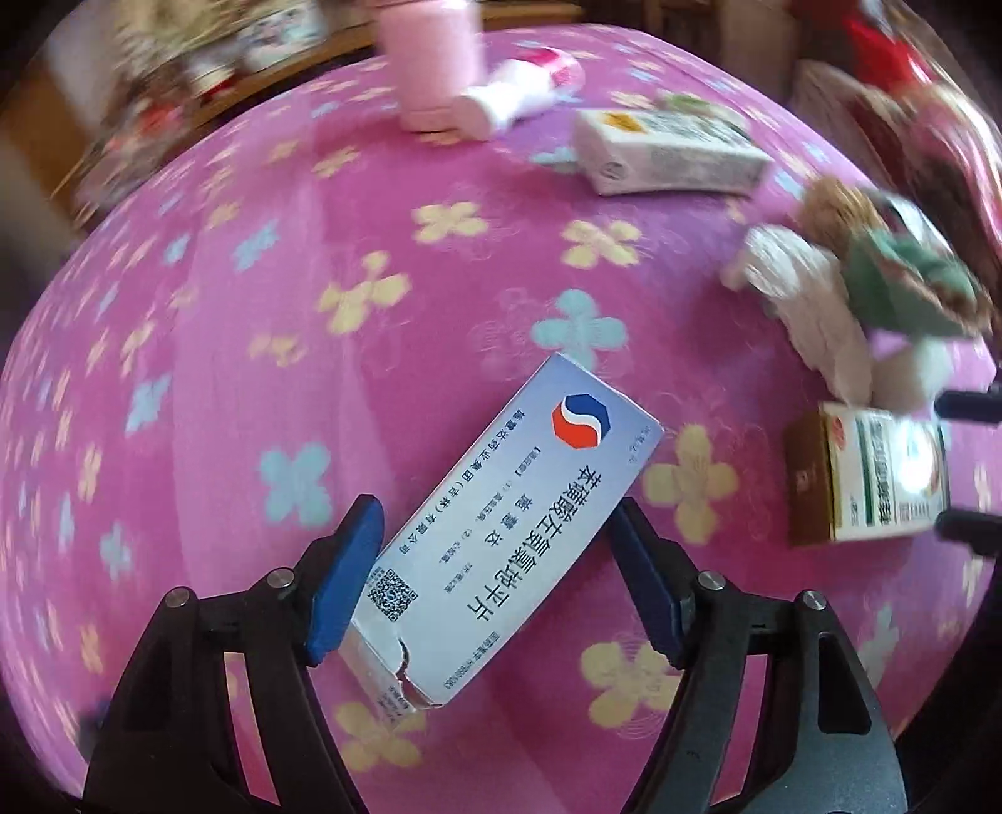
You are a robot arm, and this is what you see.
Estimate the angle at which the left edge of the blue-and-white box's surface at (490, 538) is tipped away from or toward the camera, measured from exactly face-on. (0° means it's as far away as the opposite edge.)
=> 3 degrees away.
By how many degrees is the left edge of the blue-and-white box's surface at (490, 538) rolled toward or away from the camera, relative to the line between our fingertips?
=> 3 degrees away.
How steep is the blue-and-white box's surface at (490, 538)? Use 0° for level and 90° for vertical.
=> 2 degrees.
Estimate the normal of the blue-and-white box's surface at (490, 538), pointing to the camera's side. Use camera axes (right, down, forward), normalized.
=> x=-0.03, y=-0.38, z=-0.92
